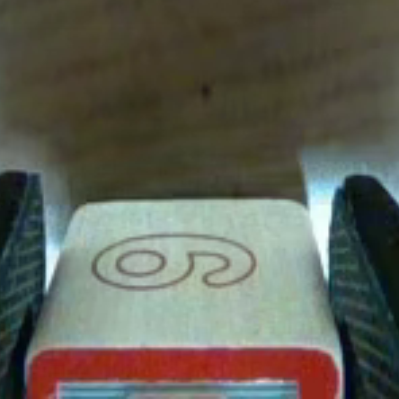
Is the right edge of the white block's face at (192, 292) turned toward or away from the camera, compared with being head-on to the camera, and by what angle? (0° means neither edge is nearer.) toward the camera by 3°
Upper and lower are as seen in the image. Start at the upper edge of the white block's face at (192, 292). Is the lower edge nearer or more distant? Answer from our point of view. nearer
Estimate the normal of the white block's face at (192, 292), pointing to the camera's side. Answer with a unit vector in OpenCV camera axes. [-0.02, -0.90, -0.43]
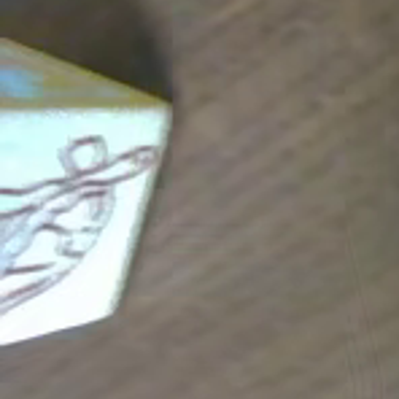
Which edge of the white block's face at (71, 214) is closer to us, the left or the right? the left edge
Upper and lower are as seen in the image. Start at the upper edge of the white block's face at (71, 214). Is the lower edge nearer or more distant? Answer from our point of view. more distant
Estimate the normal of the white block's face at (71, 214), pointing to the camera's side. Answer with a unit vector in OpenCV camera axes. [0.74, 0.38, -0.55]
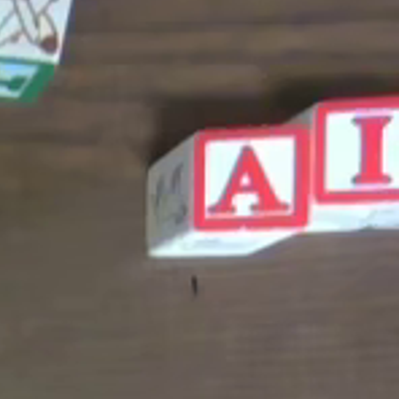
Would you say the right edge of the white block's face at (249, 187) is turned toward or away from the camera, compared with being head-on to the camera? away from the camera
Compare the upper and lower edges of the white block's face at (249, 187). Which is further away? the upper edge
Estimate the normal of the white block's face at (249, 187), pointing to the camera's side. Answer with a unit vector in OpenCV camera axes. [0.47, -0.23, -0.86]
